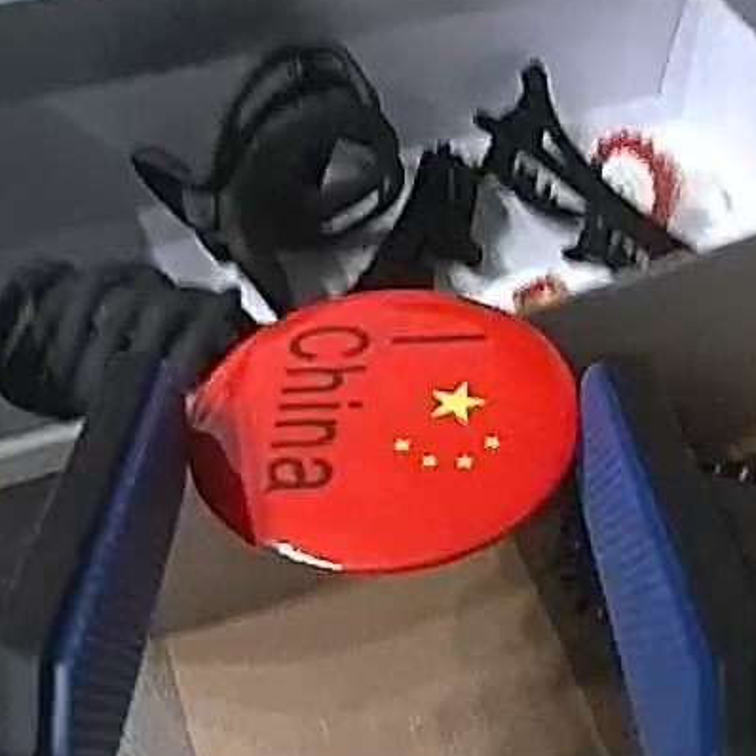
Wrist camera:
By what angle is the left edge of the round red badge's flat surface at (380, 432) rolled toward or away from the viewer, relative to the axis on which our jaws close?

Away from the viewer by 5°.

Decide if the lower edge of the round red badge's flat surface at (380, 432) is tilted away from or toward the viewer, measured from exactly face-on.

Toward the viewer.

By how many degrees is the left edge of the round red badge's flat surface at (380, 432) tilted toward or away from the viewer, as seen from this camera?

Away from the viewer by 5°.

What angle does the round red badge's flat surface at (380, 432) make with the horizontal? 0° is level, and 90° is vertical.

9°.

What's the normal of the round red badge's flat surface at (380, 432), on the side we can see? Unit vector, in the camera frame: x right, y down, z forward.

x=-0.07, y=-0.60, z=-0.80

